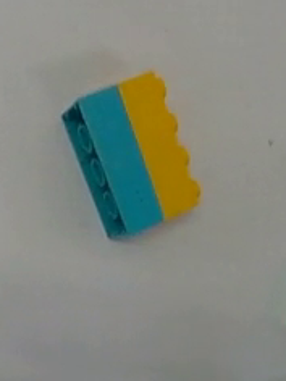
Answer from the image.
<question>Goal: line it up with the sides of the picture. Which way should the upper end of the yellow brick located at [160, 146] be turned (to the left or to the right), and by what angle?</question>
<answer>turn it 20 deg to the right</answer>
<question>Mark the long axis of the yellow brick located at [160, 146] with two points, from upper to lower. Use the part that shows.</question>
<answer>[135, 77] and [184, 212]</answer>
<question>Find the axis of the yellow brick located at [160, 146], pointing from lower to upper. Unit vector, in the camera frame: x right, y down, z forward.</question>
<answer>(-0.37, -0.93, -0.03)</answer>
